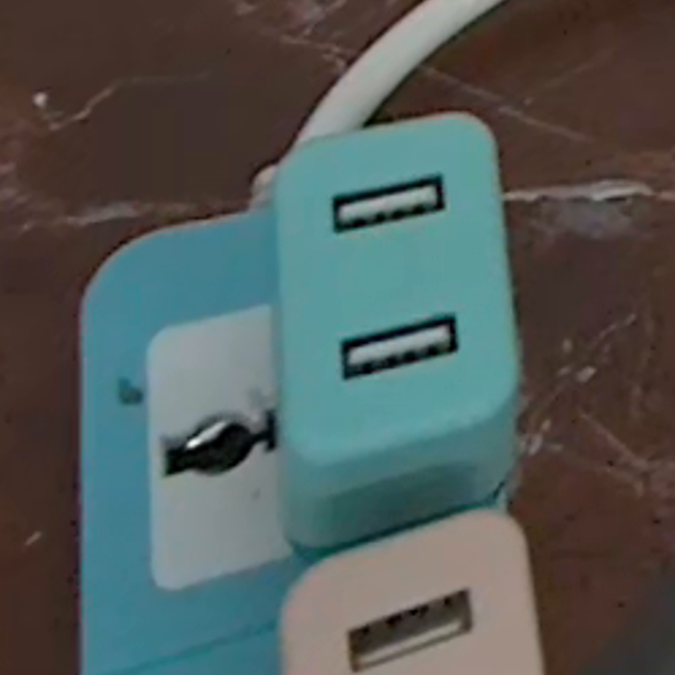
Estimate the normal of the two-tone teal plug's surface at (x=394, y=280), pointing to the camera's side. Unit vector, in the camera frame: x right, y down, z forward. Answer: x=-0.08, y=-0.33, z=-0.94
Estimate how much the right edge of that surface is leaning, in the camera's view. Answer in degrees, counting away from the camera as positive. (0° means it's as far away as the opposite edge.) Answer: -4
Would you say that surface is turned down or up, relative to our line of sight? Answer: up
